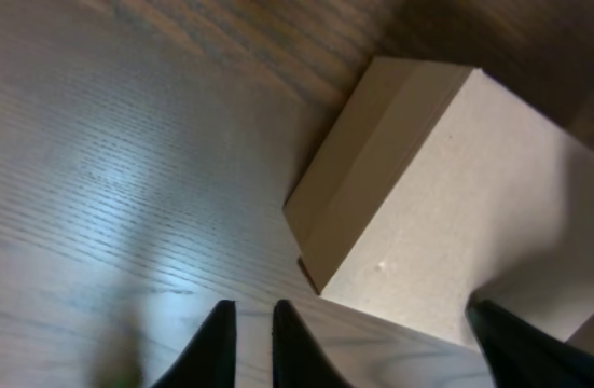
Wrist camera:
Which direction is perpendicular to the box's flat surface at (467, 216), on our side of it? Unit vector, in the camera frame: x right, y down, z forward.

x=0.26, y=0.37, z=-0.89

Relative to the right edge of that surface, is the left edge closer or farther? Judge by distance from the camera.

closer

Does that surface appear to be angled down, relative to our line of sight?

yes

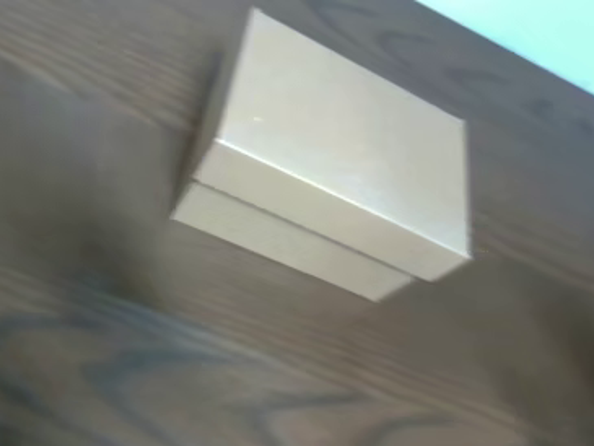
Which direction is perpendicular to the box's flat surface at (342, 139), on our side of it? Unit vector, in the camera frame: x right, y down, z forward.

x=0.49, y=-0.47, z=-0.73

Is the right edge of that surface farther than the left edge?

yes

